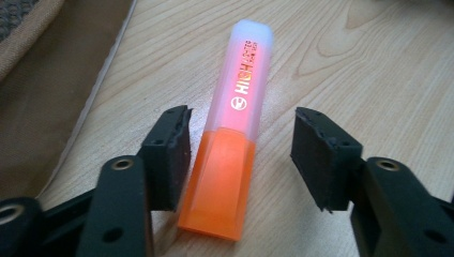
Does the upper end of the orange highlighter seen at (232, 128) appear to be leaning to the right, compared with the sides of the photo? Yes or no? Yes
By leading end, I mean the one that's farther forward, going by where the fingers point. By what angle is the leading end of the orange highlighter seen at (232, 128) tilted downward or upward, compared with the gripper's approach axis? 43° upward
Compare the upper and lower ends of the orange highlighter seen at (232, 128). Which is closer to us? The lower end
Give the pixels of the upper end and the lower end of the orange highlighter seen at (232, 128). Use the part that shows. (254, 21) and (209, 235)
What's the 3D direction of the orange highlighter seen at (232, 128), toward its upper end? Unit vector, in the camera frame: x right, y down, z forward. x=0.19, y=-0.85, z=0.49
